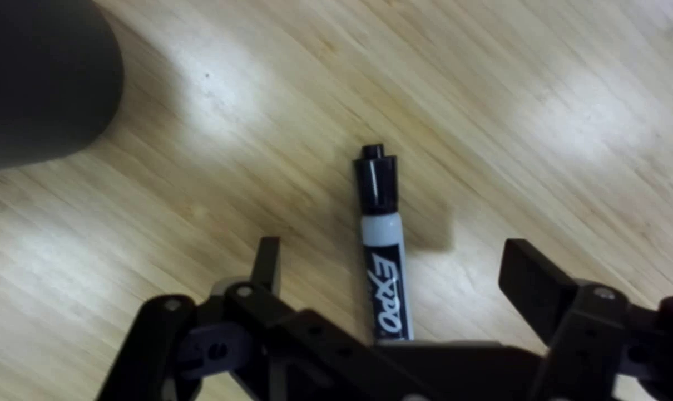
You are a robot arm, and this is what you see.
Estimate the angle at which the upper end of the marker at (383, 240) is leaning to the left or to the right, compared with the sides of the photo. To the left by 4 deg.
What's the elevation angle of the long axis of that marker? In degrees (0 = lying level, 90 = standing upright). 4 deg.
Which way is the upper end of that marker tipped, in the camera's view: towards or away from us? Towards us.
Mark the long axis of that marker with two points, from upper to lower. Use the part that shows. (376, 144) and (390, 341)
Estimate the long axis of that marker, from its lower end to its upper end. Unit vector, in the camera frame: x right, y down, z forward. x=-0.08, y=-0.99, z=-0.09
